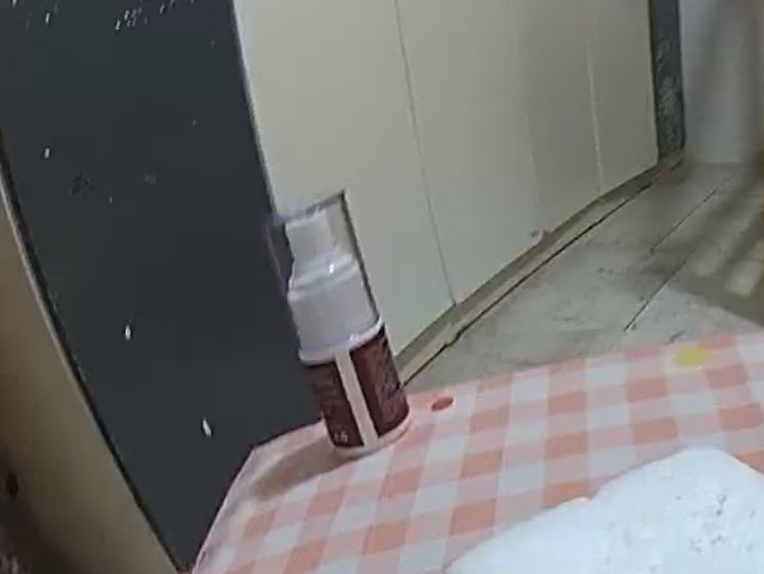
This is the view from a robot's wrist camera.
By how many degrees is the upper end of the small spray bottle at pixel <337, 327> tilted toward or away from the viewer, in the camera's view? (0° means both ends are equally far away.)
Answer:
Toward by 8 deg
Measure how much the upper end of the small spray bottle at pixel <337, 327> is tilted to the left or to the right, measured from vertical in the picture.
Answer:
Left by 16 deg
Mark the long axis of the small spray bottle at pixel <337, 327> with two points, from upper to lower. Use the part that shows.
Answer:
<307, 204> and <375, 449>
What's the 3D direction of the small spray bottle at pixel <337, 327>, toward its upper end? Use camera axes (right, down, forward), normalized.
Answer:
(-0.29, -0.95, -0.10)
